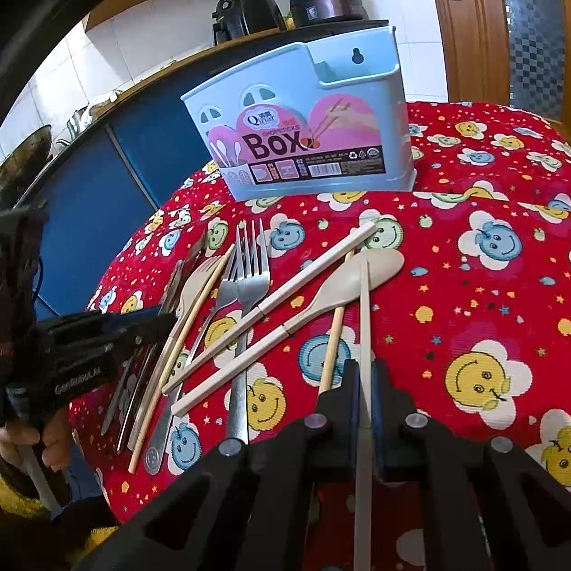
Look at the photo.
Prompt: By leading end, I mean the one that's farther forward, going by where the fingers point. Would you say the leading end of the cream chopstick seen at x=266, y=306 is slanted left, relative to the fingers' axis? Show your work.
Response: Ends: right x=375, y=225; left x=163, y=393
Axis, left to right (right, down, forward): (0.80, -0.60, 0.01)
Fingers: (0.26, -0.21, 0.94)
Result: no

